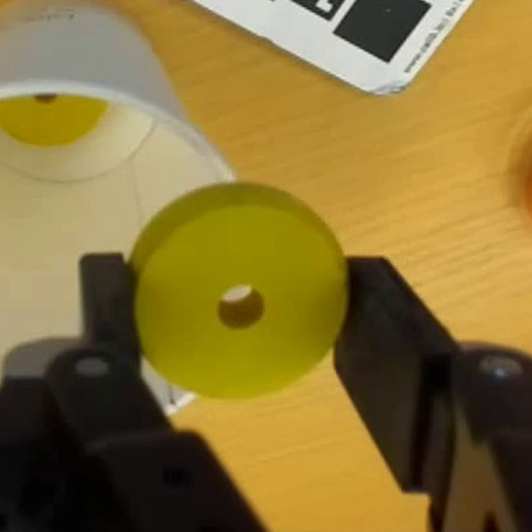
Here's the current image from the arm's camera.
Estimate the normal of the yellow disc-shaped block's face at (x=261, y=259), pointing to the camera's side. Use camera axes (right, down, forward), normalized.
(0.26, 0.38, -0.89)
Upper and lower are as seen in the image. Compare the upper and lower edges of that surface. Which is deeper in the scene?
The lower edge.
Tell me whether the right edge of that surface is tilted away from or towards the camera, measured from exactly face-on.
Away from the camera.
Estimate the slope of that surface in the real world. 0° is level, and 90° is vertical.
12°.
